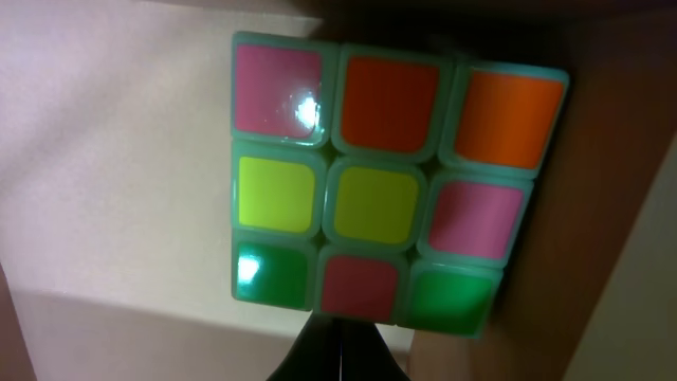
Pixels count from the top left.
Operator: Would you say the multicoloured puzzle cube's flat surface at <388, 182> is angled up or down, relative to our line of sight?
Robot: Down
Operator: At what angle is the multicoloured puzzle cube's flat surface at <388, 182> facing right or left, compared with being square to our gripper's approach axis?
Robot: Left by 6 degrees
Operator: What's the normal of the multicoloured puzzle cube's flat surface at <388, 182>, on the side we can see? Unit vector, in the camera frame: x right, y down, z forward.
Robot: (-0.10, 0.34, -0.93)
